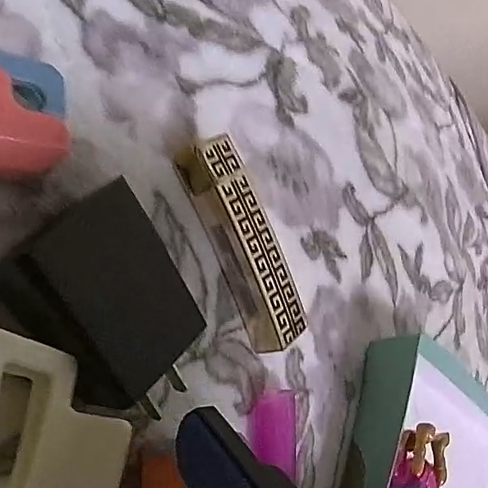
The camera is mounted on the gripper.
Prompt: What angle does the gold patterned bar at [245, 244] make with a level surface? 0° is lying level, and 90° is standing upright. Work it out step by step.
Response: Ends: upper [197, 142]; lower [285, 349]
Axis, lower to upper (right, down, forward): x=-0.41, y=-0.91, z=-0.11
Up: x=0.69, y=-0.24, z=-0.69
Result: 1 degree.

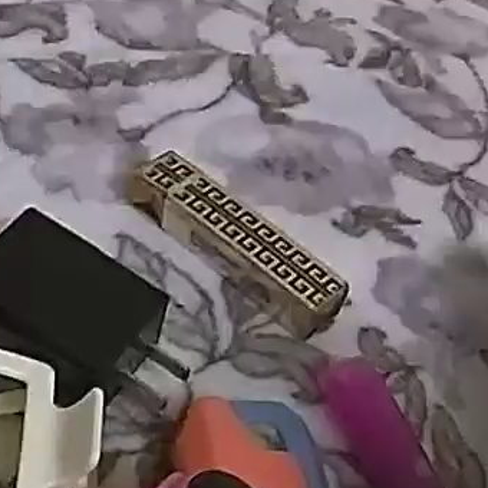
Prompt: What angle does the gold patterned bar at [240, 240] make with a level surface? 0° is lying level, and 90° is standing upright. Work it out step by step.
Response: Ends: right [334, 321]; left [142, 163]
Axis, left to right (right, down, forward): x=0.72, y=0.59, z=-0.37
Up: x=0.18, y=-0.69, z=-0.70
Result: 1 degree.

